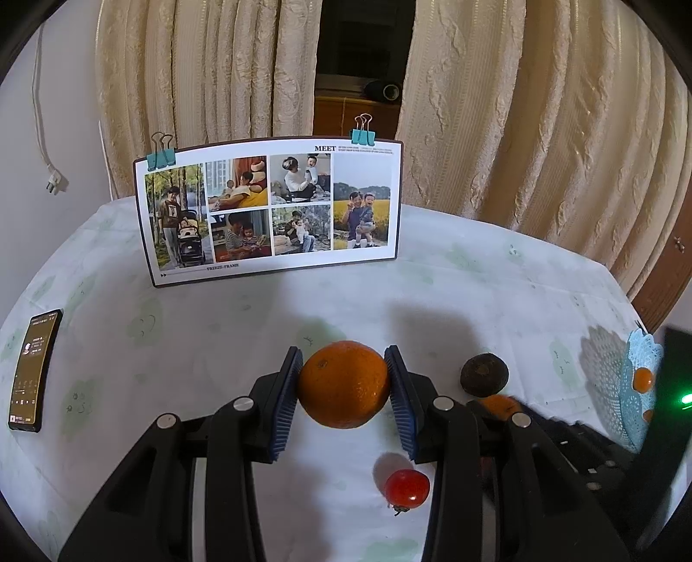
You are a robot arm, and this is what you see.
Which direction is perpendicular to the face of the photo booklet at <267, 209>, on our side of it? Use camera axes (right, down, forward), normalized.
x=0.30, y=0.41, z=-0.86
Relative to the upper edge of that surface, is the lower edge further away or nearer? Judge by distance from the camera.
further away
